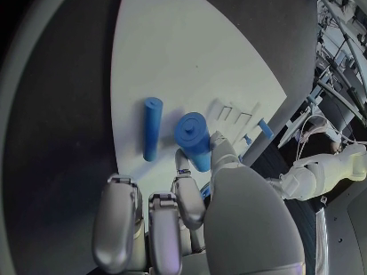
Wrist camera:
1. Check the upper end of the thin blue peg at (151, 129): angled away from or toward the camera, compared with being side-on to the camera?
toward the camera
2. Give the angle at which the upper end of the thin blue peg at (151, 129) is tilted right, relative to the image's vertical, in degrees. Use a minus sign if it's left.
5
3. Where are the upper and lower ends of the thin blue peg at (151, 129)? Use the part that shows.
(154, 97) and (149, 161)
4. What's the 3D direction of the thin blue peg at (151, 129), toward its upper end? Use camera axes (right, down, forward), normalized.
x=0.25, y=-0.74, z=-0.62
